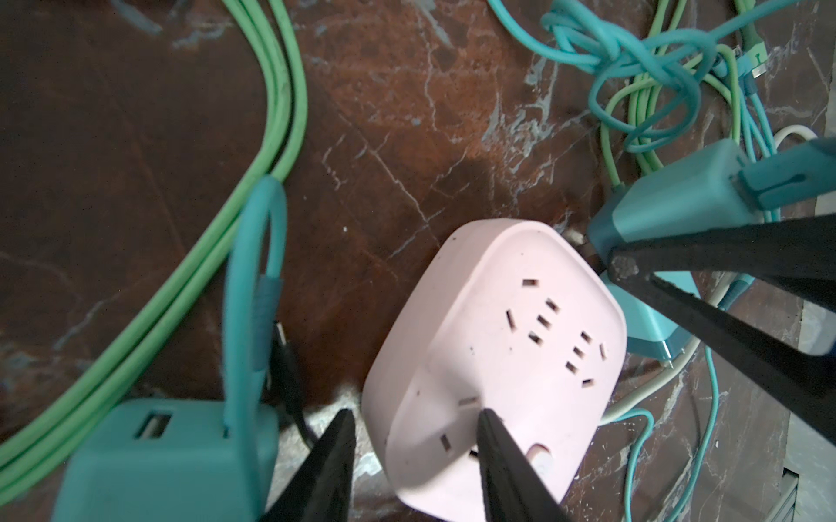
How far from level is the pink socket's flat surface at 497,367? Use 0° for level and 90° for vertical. 1°
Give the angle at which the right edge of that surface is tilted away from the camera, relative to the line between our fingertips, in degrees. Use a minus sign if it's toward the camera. 24
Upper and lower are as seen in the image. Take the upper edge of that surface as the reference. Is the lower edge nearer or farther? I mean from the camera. Farther
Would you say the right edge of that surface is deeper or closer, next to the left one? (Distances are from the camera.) Deeper
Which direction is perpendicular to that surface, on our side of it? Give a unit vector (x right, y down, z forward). [0.43, 0.12, -0.90]
